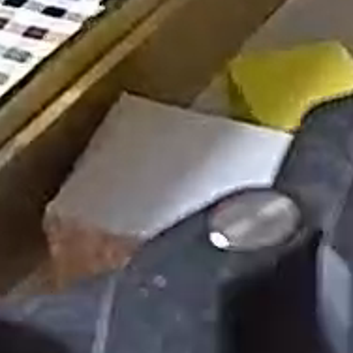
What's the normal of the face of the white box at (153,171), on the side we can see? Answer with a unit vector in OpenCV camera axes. (-0.10, -0.74, -0.67)
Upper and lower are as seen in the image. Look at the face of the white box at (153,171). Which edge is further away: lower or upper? The upper edge
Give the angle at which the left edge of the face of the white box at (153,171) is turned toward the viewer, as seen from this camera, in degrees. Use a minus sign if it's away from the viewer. -9
